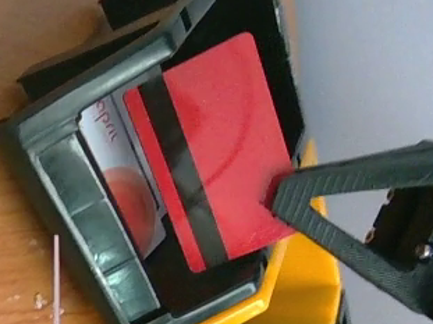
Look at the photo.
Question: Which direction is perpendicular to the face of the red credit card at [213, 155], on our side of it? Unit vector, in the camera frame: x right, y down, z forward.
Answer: [0.21, 0.08, -0.98]

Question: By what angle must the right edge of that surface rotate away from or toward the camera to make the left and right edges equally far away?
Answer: Turn it toward the camera by 12°

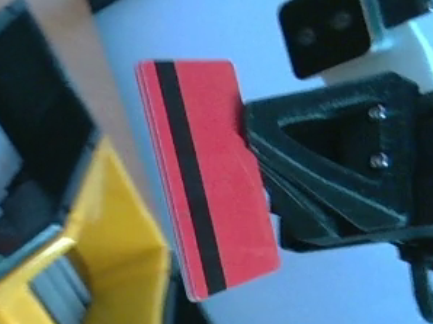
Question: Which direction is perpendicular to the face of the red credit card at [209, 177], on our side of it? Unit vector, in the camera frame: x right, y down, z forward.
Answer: [0.74, -0.24, -0.63]

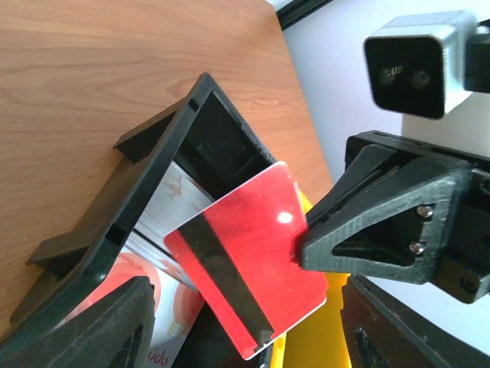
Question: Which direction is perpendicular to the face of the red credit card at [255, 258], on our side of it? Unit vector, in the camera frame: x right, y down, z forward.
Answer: [0.38, 0.34, -0.86]

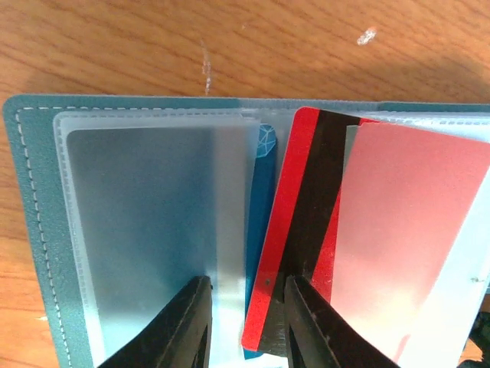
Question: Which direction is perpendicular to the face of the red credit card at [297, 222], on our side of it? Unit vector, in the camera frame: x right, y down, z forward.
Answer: [0.01, 0.30, -0.95]

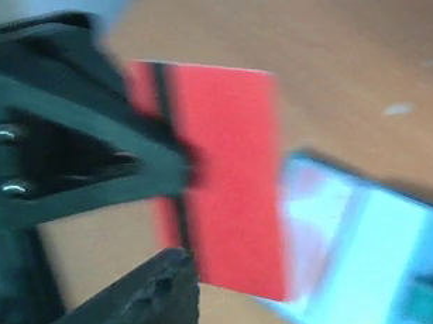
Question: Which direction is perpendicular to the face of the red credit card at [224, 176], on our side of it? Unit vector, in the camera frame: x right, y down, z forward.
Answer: [-0.56, 0.41, -0.73]

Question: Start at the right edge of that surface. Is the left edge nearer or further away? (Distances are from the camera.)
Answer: Further away

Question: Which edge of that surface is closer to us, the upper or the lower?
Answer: The upper edge

